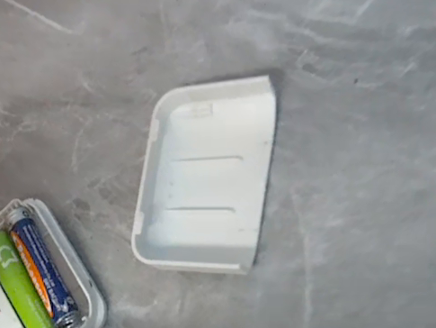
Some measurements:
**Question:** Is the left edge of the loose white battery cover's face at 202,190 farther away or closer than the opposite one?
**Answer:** farther away

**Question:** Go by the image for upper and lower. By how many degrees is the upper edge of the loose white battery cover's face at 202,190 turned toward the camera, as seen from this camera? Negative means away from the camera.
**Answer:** -20

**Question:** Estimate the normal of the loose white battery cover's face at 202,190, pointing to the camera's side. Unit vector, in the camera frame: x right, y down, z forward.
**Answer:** (-0.30, -0.36, -0.88)

